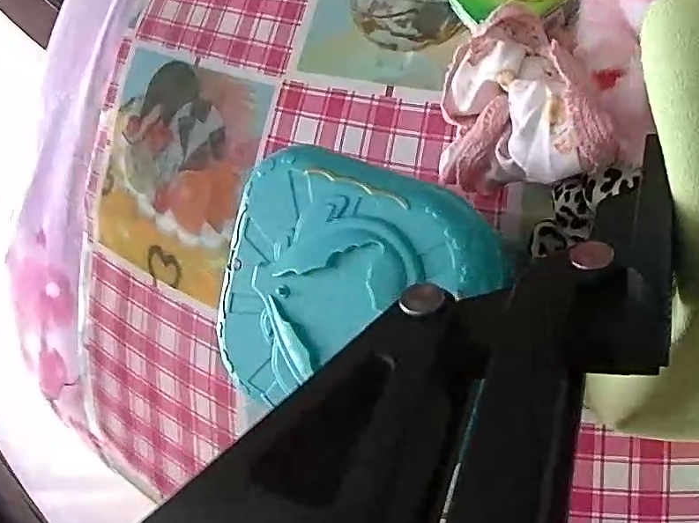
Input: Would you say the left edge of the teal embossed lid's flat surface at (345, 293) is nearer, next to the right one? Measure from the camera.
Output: No.
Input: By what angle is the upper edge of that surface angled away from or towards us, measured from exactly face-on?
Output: Away by 5°.
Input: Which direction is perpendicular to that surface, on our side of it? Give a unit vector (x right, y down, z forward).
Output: x=-0.51, y=-0.13, z=-0.85
